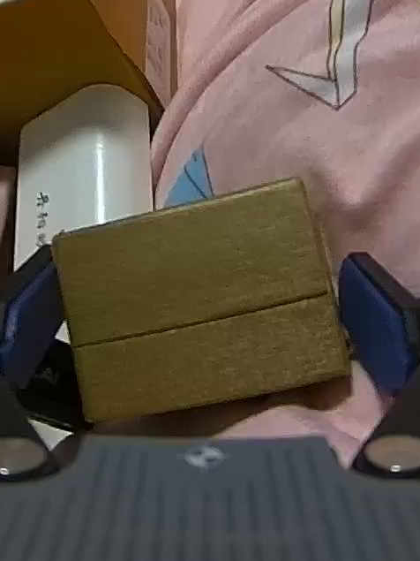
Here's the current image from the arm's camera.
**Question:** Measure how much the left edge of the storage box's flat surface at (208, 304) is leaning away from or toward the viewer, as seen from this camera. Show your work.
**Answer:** Normal (right, down, forward): (-0.03, -0.16, -0.99)
Result: Away from the viewer by 2°

